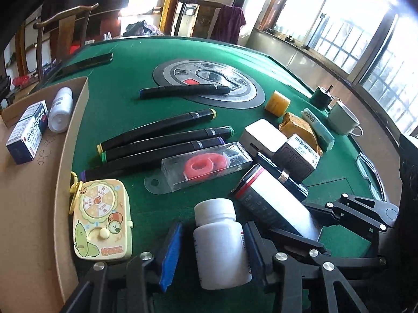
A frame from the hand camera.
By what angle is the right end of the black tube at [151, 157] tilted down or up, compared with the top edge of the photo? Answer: up by 16°
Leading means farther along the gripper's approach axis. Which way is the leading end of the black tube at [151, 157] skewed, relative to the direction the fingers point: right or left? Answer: right
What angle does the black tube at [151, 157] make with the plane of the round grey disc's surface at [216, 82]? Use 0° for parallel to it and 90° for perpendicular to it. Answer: 2°
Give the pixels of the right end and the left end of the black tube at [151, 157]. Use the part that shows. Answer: [223, 139] and [81, 181]
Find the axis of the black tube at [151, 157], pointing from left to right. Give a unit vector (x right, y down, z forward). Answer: (0.87, -0.24, 0.42)
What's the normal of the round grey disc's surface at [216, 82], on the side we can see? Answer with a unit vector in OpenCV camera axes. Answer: (0.23, -0.62, -0.75)
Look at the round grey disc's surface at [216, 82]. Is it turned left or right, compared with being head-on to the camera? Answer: right
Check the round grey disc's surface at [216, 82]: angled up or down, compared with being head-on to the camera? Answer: up
